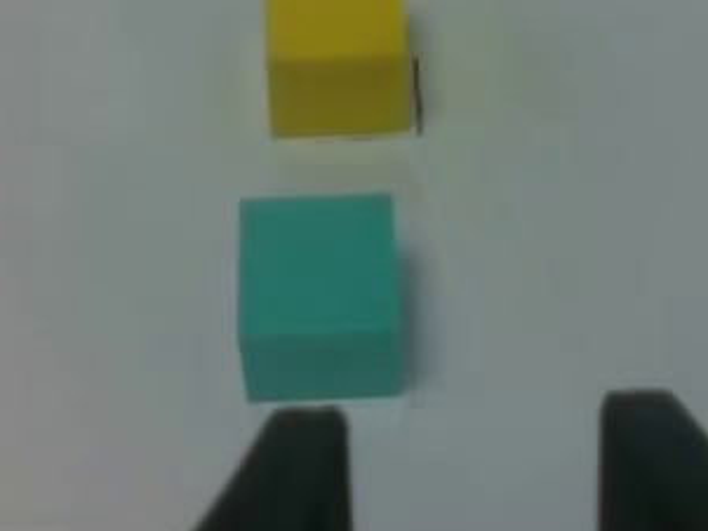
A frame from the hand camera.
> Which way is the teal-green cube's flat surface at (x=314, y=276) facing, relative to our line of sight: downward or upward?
up
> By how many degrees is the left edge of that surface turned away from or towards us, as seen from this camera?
0°
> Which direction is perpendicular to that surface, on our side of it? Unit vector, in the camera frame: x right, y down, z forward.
(0.02, -0.47, -0.88)
